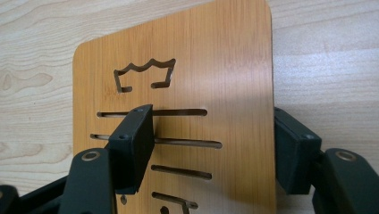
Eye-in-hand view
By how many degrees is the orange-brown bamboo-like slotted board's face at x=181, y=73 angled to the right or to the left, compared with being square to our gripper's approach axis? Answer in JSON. {"direction": "left", "degrees": 26}
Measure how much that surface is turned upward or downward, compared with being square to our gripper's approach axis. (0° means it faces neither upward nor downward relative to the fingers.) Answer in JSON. {"direction": "up", "degrees": 19}
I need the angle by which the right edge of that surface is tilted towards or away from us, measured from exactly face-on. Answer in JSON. {"direction": "towards", "degrees": 27}
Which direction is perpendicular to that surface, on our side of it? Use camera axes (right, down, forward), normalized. (-0.41, -0.02, -0.91)
